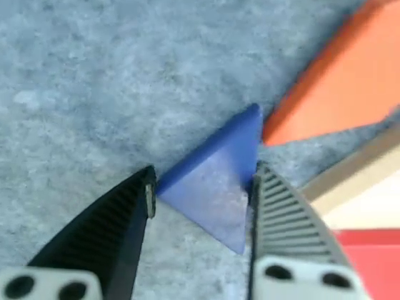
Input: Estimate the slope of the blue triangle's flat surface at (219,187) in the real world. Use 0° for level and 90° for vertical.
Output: 1 deg.
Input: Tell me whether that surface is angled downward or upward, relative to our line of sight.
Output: Down.
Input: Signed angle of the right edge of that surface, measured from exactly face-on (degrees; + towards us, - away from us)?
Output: -4
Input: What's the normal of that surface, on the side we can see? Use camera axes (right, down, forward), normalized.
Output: (0.00, 0.59, -0.81)
